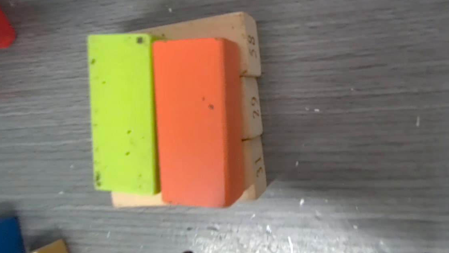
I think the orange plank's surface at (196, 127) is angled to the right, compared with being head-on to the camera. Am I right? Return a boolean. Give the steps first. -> Normal (right, down, forward): x=-0.47, y=0.14, z=-0.87
Result: False
